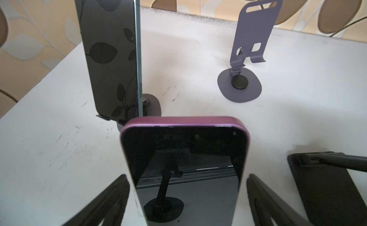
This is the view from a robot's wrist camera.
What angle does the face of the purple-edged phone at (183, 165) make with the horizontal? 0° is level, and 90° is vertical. 55 degrees
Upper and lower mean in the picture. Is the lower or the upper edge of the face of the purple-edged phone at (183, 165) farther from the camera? the lower edge
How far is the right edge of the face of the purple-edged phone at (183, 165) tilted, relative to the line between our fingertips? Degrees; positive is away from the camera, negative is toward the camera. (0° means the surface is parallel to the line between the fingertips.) -2
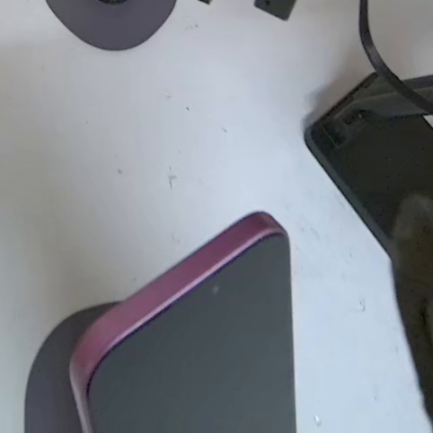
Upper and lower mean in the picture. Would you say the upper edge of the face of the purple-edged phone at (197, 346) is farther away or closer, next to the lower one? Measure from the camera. closer
